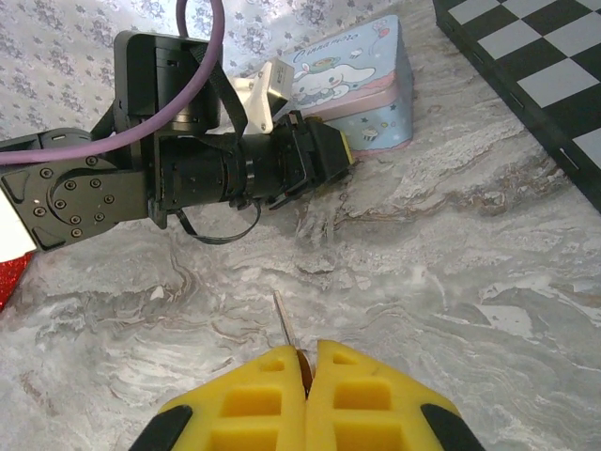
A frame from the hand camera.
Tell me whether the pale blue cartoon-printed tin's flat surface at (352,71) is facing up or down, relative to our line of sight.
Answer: up
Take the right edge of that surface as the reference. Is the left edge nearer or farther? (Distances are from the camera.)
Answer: farther
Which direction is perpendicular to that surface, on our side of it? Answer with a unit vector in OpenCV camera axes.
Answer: x=-0.46, y=-0.52, z=-0.71
